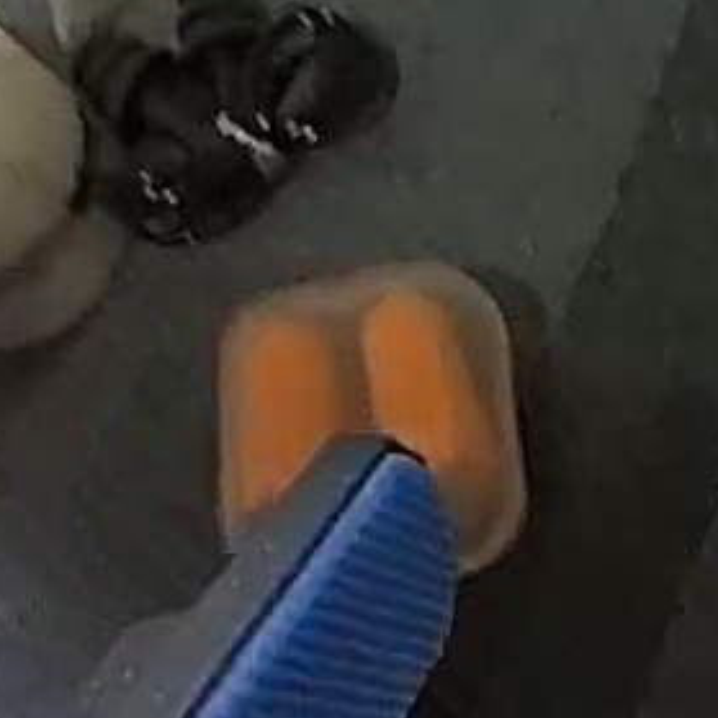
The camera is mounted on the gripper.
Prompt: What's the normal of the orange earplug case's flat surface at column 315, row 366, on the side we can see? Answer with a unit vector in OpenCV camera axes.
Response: [-0.37, -0.11, -0.92]

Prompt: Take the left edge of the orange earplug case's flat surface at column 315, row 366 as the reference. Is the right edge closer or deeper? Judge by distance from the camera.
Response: Closer

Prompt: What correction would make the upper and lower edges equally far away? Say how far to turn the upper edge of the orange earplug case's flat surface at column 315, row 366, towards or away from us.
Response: Turn it towards us by 7 degrees

